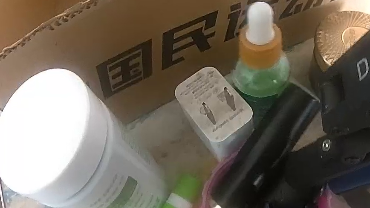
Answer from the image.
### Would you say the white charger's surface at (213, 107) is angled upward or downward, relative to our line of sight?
Up.

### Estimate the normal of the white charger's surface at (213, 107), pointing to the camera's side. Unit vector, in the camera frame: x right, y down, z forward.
(-0.17, -0.46, -0.87)

